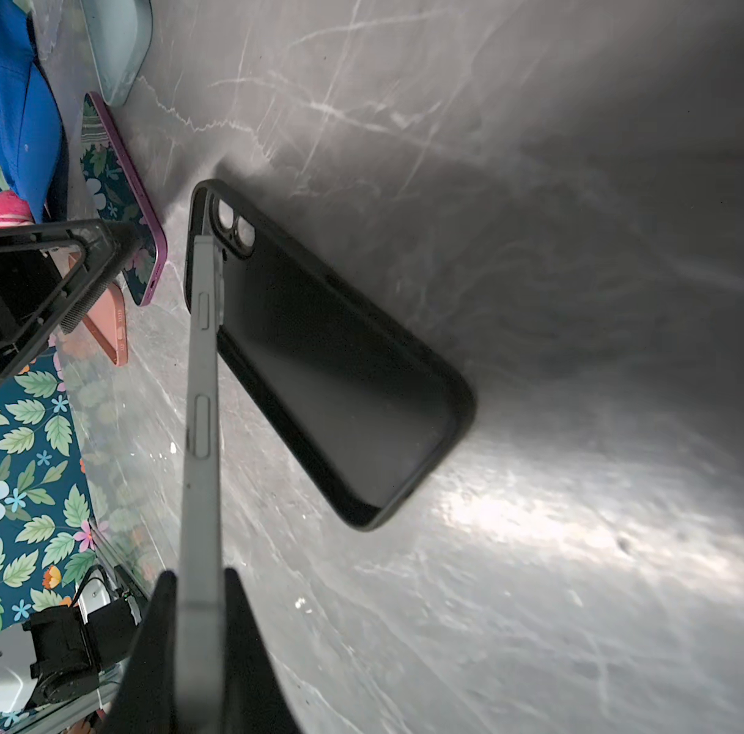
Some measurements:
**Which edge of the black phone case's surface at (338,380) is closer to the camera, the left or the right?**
right

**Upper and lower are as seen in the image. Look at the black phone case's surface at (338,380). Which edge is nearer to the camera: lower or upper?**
upper

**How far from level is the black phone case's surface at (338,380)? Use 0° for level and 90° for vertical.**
2°

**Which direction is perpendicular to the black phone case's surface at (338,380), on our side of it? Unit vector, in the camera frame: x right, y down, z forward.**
(-0.61, 0.26, -0.75)

